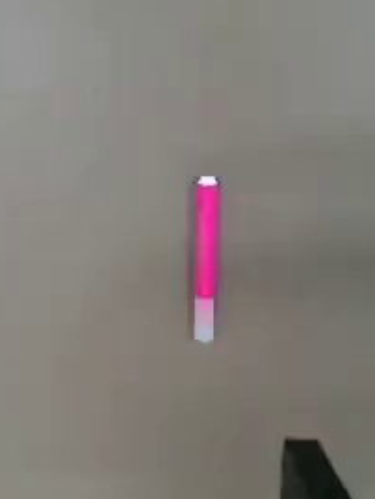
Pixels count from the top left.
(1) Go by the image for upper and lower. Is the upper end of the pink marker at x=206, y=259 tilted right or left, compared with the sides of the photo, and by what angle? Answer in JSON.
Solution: {"direction": "right", "degrees": 2}
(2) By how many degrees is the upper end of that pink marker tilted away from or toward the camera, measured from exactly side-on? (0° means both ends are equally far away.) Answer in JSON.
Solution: {"direction": "toward", "degrees": 12}
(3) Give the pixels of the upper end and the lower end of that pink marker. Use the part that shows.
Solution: x=208, y=177 and x=203, y=342
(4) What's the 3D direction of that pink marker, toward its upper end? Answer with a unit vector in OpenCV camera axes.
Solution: [0.03, -0.98, -0.19]
